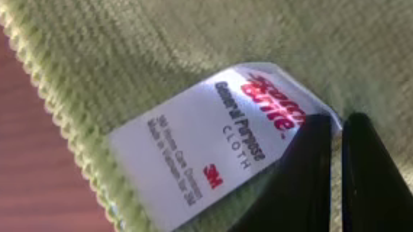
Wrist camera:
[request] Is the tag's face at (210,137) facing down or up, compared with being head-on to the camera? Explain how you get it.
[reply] Normal (right, down, forward): x=-0.46, y=0.46, z=-0.76
Result: down
